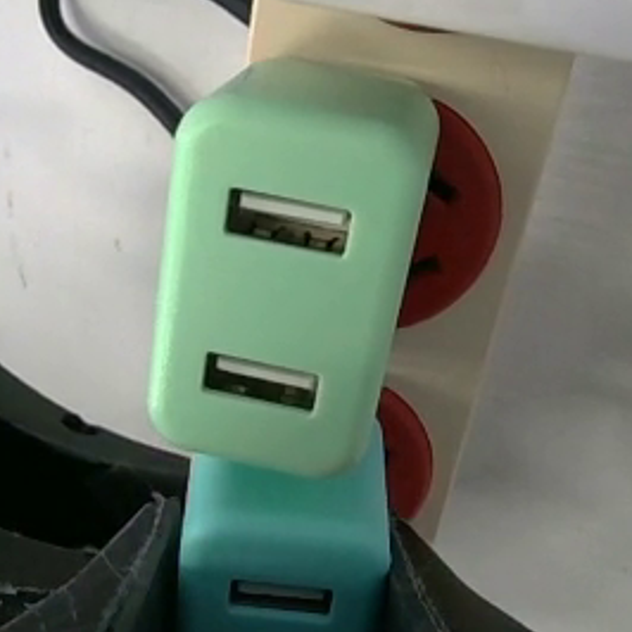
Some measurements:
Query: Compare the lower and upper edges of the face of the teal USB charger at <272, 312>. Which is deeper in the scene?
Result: lower
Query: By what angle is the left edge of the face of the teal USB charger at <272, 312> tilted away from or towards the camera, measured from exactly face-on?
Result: away by 8°
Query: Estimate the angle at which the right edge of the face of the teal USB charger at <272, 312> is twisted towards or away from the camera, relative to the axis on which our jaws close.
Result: towards by 7°
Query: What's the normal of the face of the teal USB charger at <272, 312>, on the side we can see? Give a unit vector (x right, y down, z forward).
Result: [-0.09, 0.31, -0.94]
